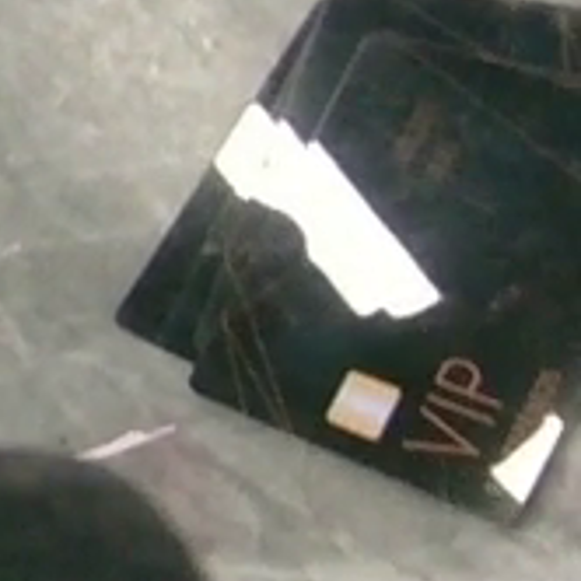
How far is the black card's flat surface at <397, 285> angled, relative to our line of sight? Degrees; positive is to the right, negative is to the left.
-9
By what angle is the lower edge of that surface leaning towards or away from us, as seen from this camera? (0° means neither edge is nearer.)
towards us by 15 degrees
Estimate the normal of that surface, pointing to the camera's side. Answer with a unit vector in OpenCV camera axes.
x=-0.19, y=-0.26, z=-0.95
